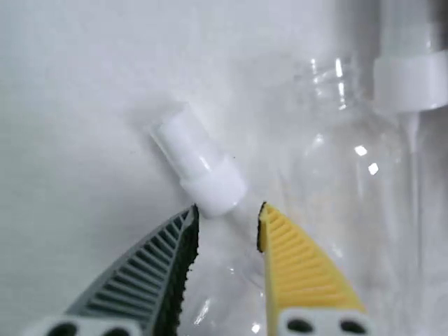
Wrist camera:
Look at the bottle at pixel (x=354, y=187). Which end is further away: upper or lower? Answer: The lower end.
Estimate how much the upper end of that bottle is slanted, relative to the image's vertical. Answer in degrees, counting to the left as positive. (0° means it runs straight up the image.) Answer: 14
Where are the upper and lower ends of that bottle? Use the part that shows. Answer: (x=320, y=55) and (x=392, y=335)
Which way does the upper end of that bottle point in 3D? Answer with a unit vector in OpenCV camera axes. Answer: (-0.35, -0.89, -0.30)
